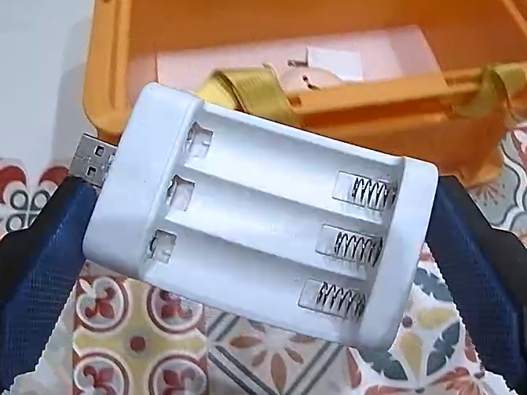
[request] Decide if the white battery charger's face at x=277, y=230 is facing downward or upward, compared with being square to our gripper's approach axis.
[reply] Up.
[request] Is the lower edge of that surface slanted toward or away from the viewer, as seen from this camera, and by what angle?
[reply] Toward by 4 deg.
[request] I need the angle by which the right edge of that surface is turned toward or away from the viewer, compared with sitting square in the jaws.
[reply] Toward by 3 deg.
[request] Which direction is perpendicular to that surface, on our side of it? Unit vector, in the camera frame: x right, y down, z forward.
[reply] [-0.03, -0.13, -0.99]
